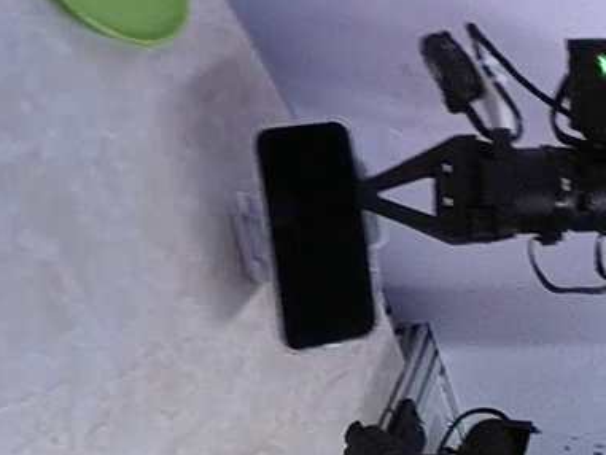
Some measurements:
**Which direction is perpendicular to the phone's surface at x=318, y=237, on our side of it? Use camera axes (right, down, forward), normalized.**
[0.27, -0.06, -0.96]

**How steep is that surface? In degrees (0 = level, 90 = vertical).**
42°

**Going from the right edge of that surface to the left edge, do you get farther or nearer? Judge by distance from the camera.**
nearer

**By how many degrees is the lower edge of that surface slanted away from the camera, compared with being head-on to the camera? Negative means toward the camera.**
-2

